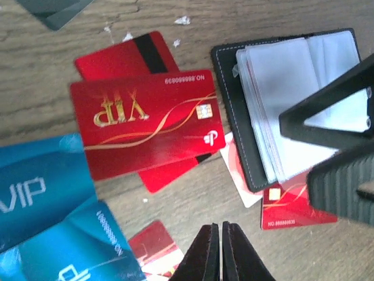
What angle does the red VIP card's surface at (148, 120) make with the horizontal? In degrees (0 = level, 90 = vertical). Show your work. Normal (right, down, forward): [0.36, -0.04, -0.93]
Up: [0.37, -0.04, -0.93]
Result: 1°.
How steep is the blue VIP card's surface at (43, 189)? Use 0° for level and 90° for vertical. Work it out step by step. Normal (right, down, forward): [0.36, -0.04, -0.93]
Up: [0.37, -0.04, -0.93]
Result: 1°.
